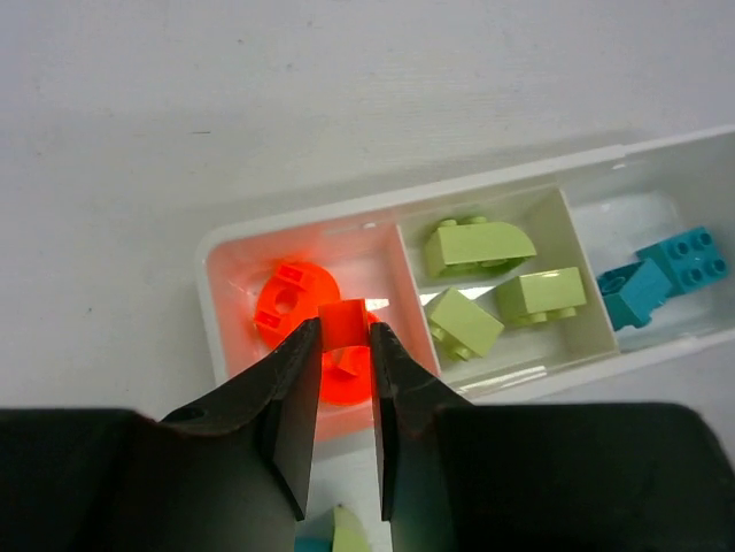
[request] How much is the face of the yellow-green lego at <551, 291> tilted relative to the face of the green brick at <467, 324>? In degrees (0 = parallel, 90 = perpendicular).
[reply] 2 deg
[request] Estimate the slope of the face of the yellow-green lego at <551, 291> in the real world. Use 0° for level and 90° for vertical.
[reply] 1 deg
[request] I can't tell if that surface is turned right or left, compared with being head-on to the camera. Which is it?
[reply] Right
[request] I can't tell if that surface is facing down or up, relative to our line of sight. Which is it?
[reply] Up
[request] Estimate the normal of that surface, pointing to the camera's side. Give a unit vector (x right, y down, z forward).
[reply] [0.09, -0.20, -0.98]
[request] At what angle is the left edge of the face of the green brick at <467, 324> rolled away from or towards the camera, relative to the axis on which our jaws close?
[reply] 7 deg towards
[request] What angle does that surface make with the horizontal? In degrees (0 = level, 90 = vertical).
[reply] 1 deg
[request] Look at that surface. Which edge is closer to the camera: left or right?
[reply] Left
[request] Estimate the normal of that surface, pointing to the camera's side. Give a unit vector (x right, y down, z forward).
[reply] [0.11, -0.22, -0.97]
